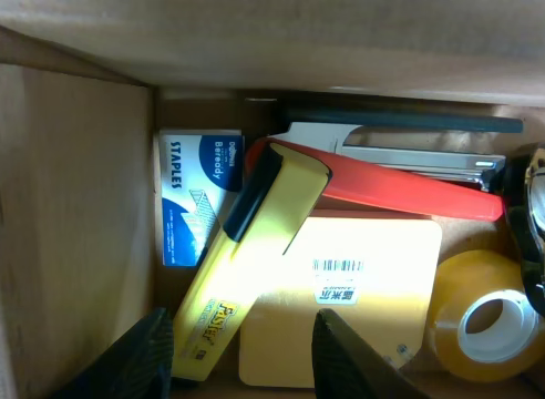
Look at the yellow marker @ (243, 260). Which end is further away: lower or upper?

the lower end

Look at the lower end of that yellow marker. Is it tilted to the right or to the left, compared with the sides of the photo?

to the left

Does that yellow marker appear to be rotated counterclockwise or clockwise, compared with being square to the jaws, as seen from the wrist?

clockwise

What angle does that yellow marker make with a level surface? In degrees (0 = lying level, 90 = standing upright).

11°

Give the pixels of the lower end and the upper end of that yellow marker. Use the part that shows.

(179, 380) and (301, 151)

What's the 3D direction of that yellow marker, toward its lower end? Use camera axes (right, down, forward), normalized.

(-0.43, 0.81, 0.39)

